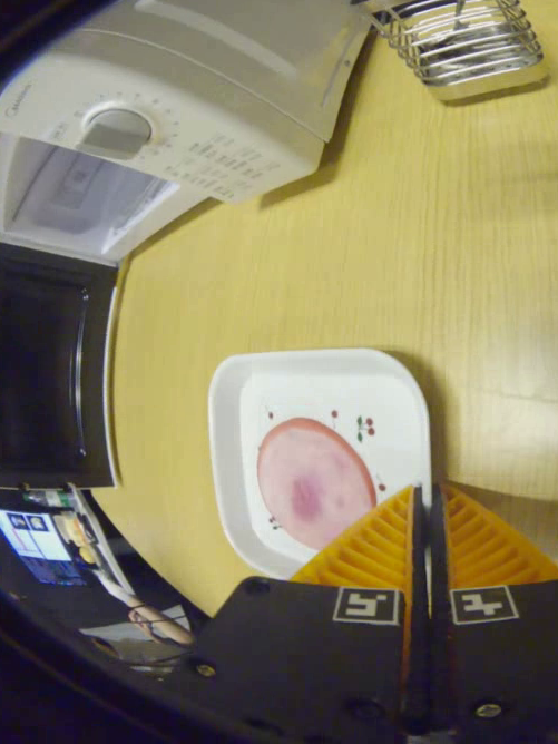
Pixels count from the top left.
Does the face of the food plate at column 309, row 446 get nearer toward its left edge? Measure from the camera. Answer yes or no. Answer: No.
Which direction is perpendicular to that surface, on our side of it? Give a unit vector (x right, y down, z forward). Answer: x=-0.73, y=-0.05, z=-0.69
